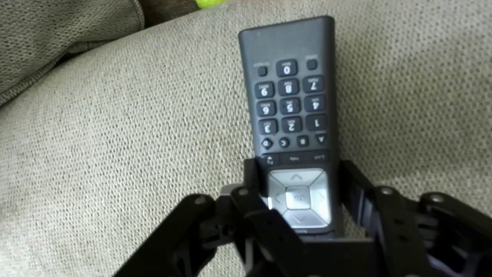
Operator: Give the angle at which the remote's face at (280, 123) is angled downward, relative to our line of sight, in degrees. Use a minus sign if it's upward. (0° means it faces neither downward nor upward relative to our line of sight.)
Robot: 4
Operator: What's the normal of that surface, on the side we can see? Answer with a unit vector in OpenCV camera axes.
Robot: x=-0.21, y=0.11, z=-0.97
